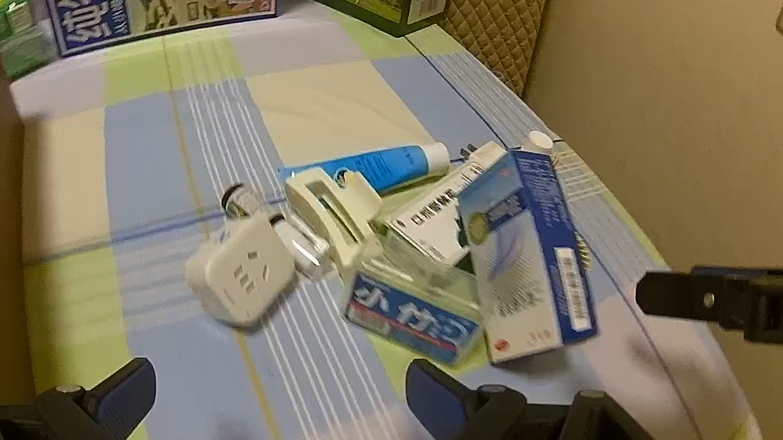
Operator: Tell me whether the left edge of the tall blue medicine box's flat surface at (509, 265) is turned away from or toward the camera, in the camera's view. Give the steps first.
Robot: Normal (right, down, forward): x=-0.88, y=-0.01, z=-0.48
Result: away from the camera
